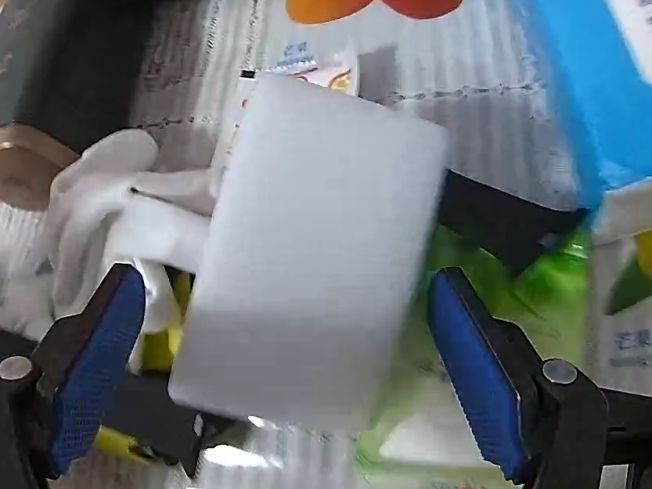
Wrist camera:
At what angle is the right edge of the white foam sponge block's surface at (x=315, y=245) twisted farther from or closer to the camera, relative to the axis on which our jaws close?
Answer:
3 deg farther
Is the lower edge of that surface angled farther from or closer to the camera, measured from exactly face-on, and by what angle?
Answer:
6 deg farther
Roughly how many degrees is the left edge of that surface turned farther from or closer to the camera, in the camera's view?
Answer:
7 deg closer
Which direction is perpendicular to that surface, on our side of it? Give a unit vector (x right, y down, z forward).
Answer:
(0.14, 0.10, -0.98)
